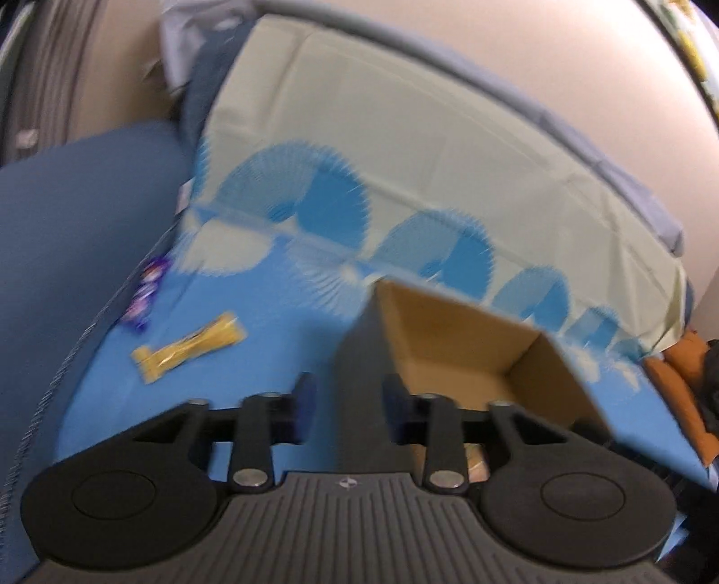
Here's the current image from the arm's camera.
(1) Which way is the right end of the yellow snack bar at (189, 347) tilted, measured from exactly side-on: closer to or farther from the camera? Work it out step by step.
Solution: Ends: right (241, 323); left (138, 371)
Axis, left to right (right, down, forward): (0.59, -0.30, 0.75)
Result: Farther
